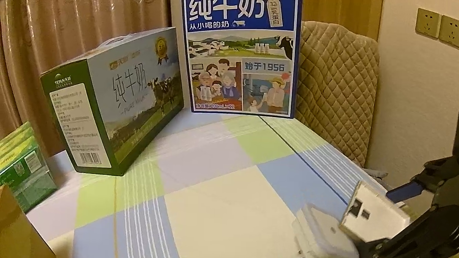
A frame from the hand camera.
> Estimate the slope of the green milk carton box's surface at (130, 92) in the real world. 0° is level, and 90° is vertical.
90°
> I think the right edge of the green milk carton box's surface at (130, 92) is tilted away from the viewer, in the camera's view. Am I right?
yes
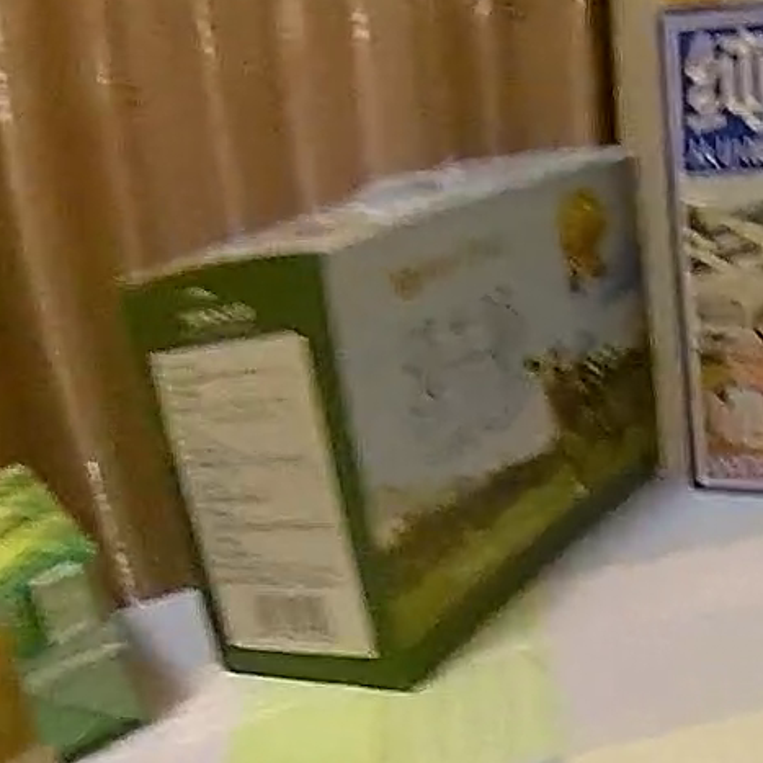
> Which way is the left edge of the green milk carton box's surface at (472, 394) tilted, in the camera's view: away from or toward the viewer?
toward
